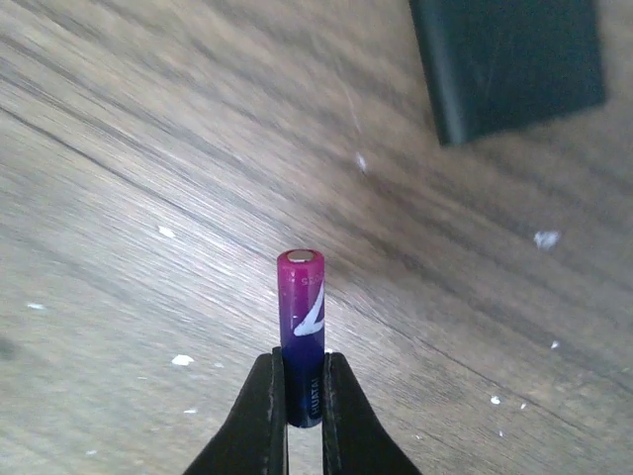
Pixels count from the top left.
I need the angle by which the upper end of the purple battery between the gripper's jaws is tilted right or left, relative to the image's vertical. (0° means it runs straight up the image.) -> Left by 2°
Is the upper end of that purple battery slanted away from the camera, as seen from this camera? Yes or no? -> No
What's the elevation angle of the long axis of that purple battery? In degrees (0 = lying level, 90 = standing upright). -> 0°
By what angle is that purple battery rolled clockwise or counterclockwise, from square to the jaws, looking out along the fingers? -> Counterclockwise by 1°
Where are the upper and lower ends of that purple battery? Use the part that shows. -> x=299, y=249 and x=304, y=427
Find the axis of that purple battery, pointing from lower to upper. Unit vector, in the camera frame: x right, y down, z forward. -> (-0.01, -0.95, -0.30)
